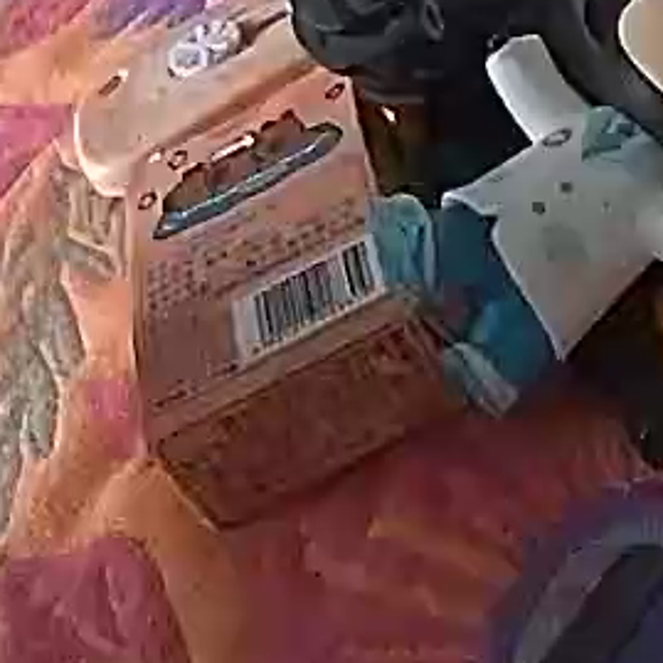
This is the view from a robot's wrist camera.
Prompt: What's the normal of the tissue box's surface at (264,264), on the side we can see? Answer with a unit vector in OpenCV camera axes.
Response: [-0.46, -0.62, -0.64]

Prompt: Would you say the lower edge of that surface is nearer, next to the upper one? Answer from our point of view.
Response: Yes.

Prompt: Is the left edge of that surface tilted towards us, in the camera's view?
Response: No.

